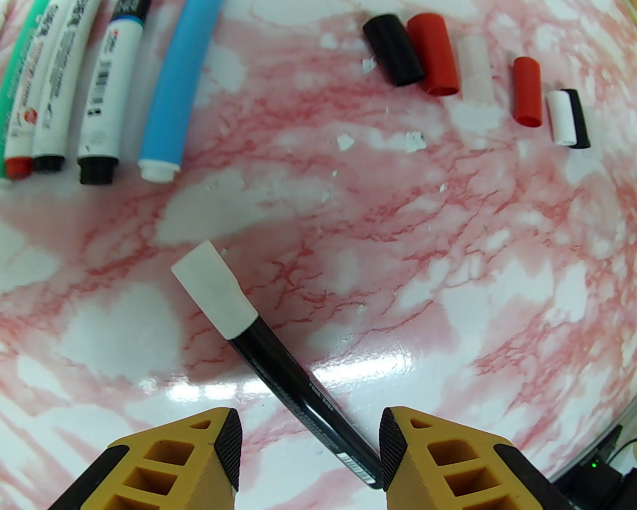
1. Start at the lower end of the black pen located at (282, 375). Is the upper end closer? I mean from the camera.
Yes.
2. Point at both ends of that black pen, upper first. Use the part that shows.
(186, 255) and (387, 482)
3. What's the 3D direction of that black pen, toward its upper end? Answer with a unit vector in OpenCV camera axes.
[-0.56, -0.80, -0.21]
